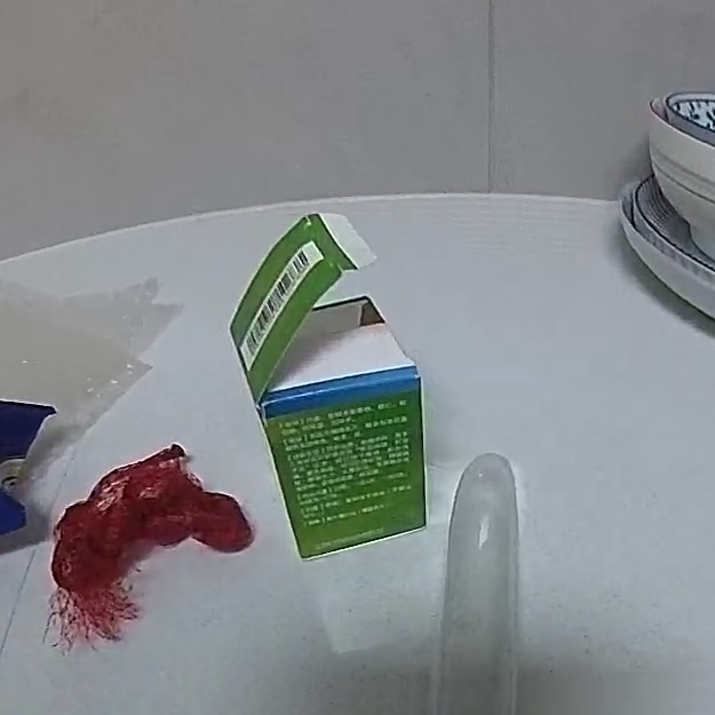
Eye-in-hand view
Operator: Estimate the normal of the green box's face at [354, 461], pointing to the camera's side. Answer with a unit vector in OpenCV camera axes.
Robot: (0.18, 0.58, -0.80)
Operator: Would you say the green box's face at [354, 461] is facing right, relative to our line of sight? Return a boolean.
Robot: true
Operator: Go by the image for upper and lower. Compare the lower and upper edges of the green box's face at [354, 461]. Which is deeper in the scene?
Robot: lower
